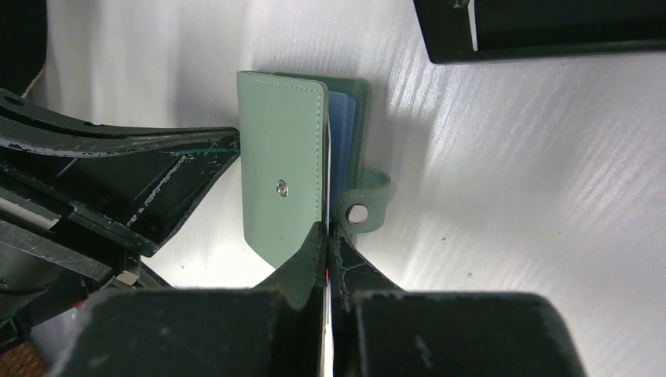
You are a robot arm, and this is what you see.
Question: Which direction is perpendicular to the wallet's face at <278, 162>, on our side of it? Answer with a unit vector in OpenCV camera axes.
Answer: (-0.72, 0.20, -0.66)

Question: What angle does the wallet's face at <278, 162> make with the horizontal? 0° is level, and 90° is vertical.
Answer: 15 degrees

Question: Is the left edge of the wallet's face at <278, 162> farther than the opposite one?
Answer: Yes

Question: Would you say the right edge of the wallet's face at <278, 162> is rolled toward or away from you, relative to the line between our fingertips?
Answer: Toward me

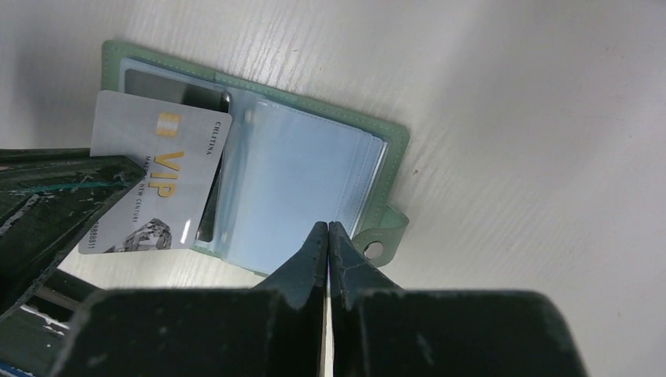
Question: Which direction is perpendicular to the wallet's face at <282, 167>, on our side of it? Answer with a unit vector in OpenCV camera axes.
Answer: (-0.12, 0.31, -0.94)

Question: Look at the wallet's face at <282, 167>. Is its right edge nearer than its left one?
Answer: Yes

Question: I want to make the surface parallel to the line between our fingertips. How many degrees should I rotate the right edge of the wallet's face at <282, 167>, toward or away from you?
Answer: Turn it 7 degrees away from me

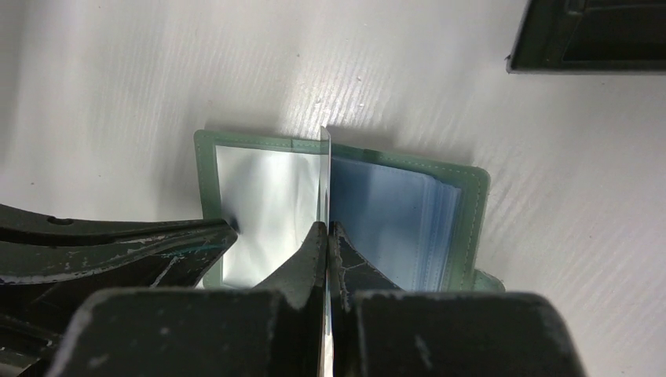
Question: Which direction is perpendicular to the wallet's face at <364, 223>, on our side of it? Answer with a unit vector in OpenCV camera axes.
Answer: (-0.29, 0.21, -0.93)

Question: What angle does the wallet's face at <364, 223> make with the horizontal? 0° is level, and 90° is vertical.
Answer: 1 degree

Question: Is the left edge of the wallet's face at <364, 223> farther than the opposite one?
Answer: Yes

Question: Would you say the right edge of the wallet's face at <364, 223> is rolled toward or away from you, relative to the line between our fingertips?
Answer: Toward me

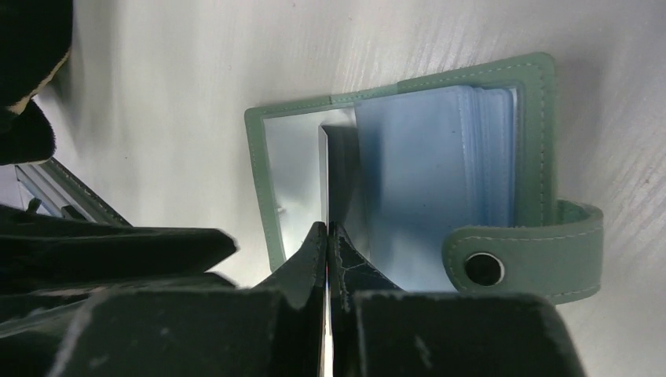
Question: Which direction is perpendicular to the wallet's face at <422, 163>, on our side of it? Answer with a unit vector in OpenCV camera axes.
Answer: (-0.58, 0.21, -0.79)

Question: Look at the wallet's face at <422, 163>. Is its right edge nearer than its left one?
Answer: Yes

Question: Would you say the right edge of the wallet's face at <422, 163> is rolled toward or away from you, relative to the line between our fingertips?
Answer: Toward me

